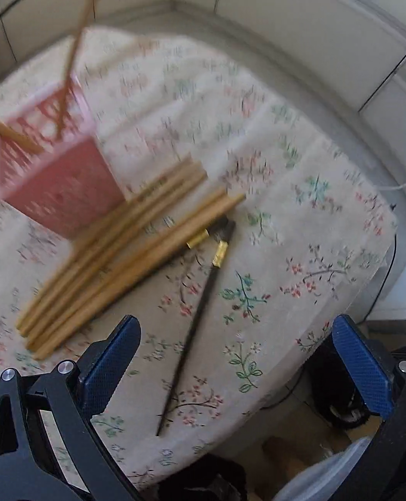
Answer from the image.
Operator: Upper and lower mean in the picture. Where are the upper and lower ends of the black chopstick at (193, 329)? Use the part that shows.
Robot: (233, 221) and (157, 436)
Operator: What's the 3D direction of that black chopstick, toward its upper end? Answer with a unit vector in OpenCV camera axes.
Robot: x=0.36, y=-0.91, z=0.21
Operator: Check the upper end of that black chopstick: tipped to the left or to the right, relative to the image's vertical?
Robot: Right.
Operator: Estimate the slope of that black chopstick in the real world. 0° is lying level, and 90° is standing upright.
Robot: 1°.
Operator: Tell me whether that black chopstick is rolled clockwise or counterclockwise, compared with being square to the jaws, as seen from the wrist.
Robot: CW.
